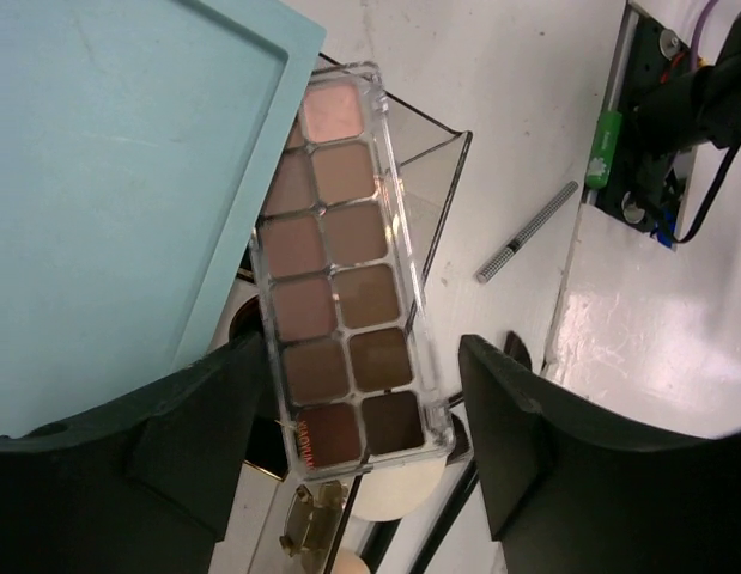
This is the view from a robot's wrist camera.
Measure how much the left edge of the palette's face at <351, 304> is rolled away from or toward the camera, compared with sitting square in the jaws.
2° toward the camera
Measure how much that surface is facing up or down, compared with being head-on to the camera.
2° down
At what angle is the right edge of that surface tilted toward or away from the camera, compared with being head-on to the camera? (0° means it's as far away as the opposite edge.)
2° toward the camera
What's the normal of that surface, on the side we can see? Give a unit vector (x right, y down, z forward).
[0.00, -0.01, -1.00]
